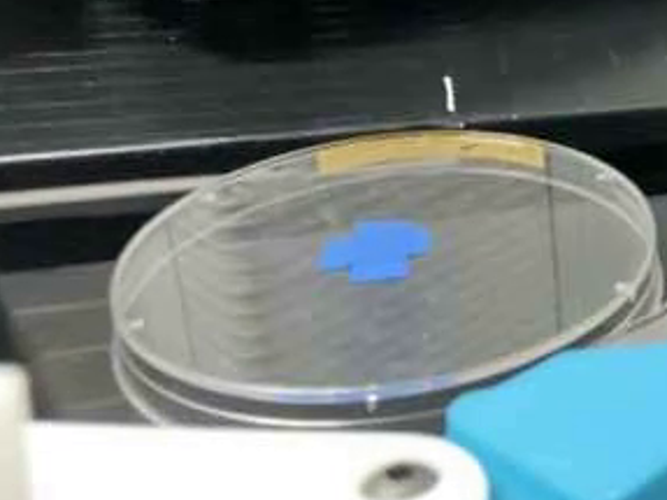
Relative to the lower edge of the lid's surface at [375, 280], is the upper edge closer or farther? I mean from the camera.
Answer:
Farther
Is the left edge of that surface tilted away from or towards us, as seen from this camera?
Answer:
Away
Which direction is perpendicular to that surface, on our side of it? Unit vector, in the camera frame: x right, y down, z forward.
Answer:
(-0.12, -0.85, -0.52)
